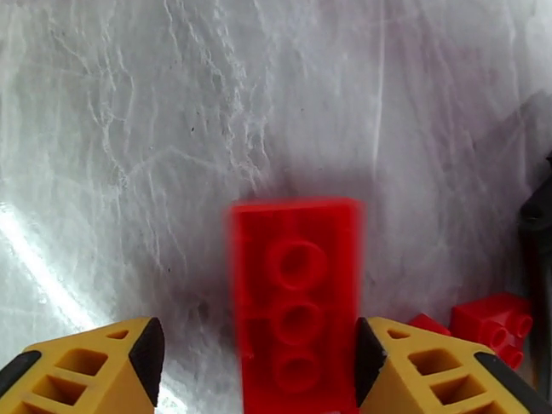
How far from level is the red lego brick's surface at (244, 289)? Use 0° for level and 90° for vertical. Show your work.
Normal (right, down, forward): x=0.08, y=0.12, z=-0.99
Up: x=0.16, y=0.10, z=-0.98
Result: 4 degrees

